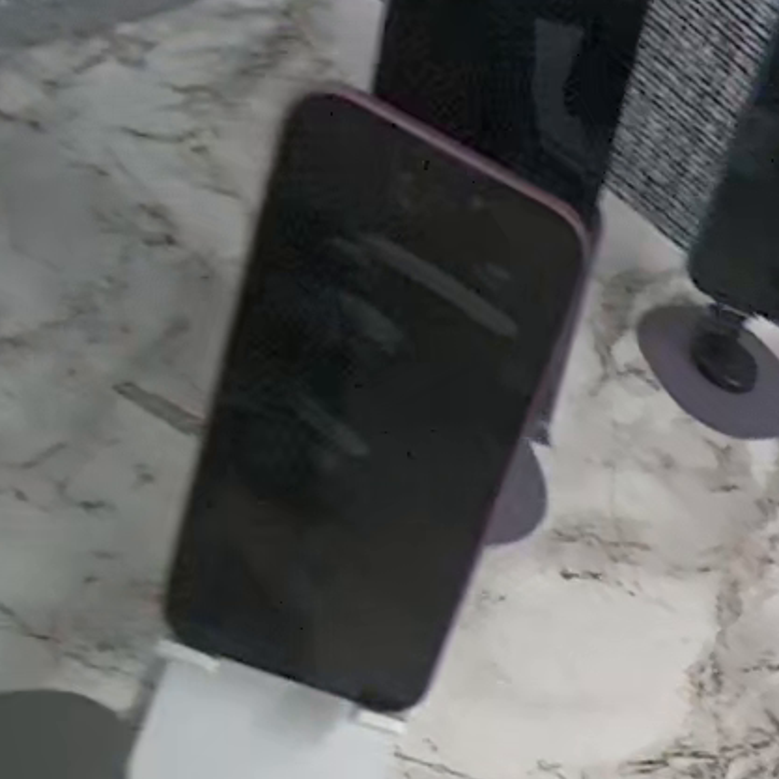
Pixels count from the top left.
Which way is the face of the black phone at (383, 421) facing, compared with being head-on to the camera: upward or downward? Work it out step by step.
Normal (right, down, forward): x=-0.14, y=0.36, z=-0.92
Result: downward
